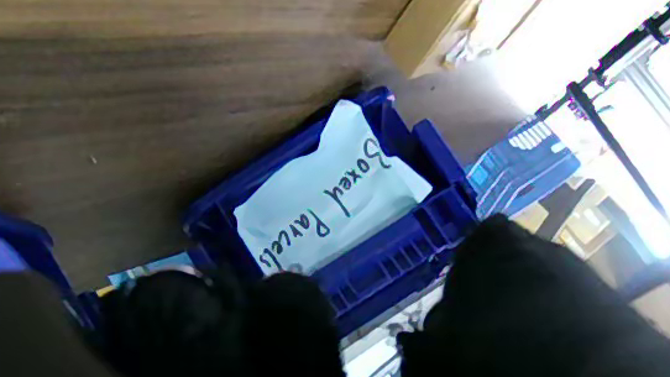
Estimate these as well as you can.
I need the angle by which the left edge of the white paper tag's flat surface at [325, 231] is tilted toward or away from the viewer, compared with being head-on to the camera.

Away from the viewer by 1 deg.

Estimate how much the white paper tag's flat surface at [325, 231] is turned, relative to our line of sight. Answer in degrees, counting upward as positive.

9

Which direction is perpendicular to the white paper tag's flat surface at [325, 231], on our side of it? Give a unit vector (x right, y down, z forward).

(0.00, -0.22, -0.98)

